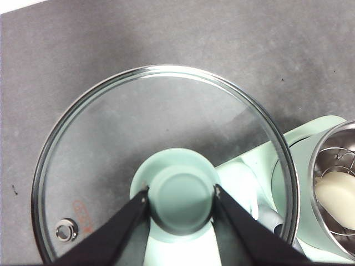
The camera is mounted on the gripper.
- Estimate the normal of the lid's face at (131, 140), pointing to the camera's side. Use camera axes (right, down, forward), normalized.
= [0.11, -0.20, -0.97]
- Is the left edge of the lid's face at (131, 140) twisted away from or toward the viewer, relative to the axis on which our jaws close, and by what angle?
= toward by 7°
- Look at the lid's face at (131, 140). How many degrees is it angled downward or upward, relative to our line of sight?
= up by 10°
